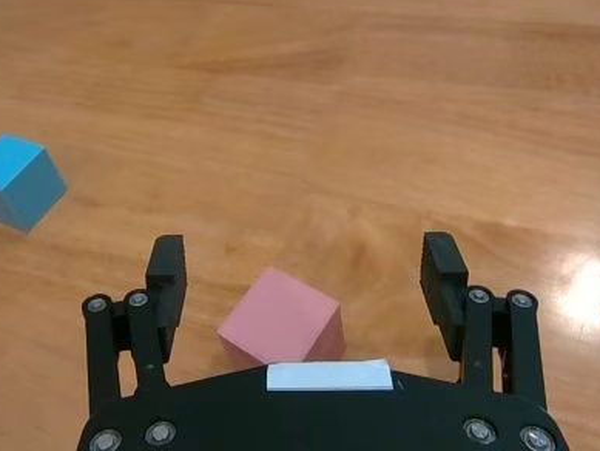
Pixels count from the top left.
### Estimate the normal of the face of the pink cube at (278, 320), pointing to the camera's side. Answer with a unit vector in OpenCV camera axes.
x=-0.13, y=-0.64, z=-0.76

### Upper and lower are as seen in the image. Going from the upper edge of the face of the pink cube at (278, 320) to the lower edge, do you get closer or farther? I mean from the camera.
closer

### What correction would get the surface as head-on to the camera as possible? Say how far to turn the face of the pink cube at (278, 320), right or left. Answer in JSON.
{"turn": "right", "degrees": 10}

